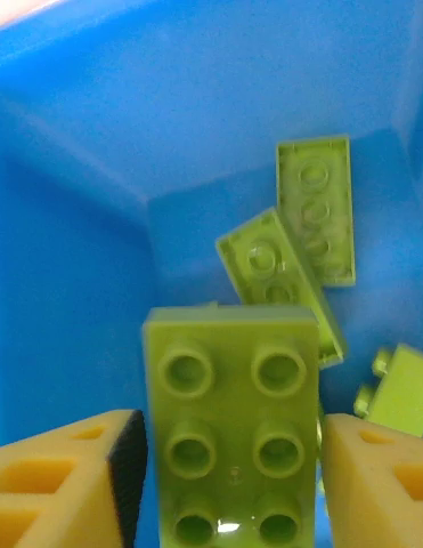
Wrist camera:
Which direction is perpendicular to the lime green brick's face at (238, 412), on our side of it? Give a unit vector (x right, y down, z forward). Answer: (-0.07, 0.16, -0.98)
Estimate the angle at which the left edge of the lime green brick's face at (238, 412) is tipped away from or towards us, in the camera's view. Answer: 1 degree away
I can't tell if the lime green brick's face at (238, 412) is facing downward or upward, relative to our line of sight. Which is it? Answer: down
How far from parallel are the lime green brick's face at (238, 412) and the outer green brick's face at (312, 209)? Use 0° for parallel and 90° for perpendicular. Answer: 22 degrees
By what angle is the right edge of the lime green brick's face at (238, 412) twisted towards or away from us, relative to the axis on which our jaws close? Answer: 2 degrees towards
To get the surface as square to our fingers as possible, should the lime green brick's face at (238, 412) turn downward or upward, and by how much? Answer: turn it 18 degrees down
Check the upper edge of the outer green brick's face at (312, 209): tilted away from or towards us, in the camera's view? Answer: away
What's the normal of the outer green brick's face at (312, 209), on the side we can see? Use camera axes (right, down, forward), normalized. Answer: (-0.28, -0.16, -0.95)
